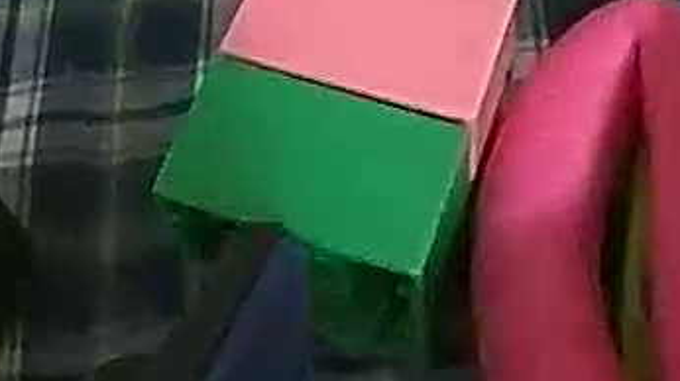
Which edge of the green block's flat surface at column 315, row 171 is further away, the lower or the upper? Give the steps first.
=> Normal (right, down, forward): x=-0.11, y=-0.42, z=-0.90
Result: the upper edge
